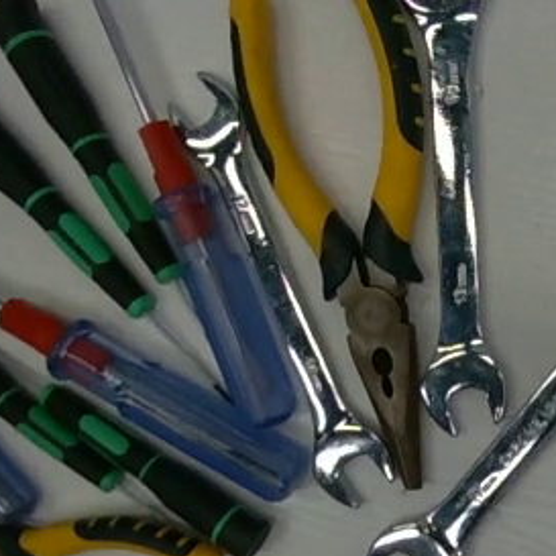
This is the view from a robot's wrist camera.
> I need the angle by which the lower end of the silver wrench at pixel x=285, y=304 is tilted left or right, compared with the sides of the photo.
right by 23°
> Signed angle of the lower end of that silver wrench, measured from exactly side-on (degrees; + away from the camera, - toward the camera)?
-7
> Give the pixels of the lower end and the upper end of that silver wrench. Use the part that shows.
x=368, y=501 and x=190, y=77
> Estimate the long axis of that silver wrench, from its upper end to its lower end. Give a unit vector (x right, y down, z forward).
x=0.37, y=0.92, z=-0.15
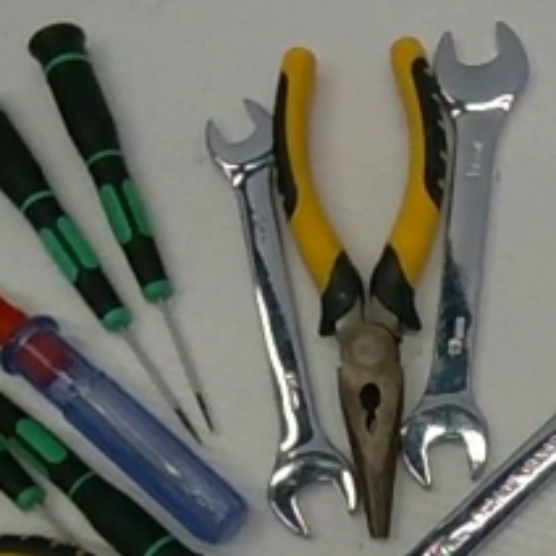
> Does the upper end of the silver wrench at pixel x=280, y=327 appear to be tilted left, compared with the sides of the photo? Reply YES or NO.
YES
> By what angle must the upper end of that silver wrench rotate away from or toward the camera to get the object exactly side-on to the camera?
turn it toward the camera by 22°
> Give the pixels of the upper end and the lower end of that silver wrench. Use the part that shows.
x=233, y=102 and x=322, y=531
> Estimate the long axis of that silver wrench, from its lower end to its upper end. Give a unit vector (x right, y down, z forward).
x=-0.18, y=-0.90, z=0.40
